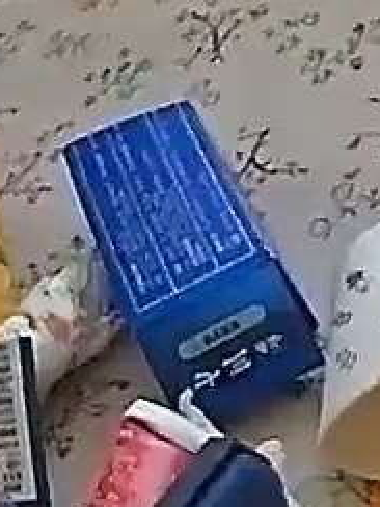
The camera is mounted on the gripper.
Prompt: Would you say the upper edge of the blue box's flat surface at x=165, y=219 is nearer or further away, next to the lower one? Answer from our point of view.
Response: Further away

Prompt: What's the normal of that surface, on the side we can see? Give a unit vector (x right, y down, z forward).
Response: [-0.32, -0.68, -0.66]

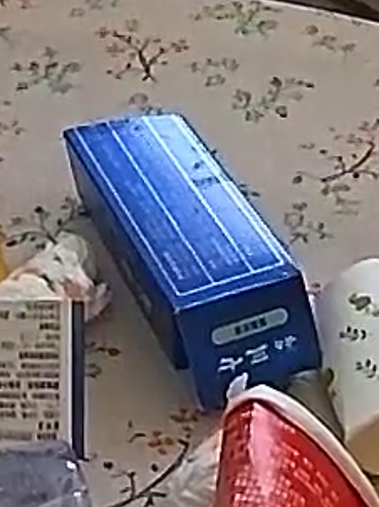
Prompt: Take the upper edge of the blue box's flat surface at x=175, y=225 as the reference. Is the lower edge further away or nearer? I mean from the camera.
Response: Nearer

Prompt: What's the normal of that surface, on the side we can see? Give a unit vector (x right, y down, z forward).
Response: [0.11, -0.68, -0.72]

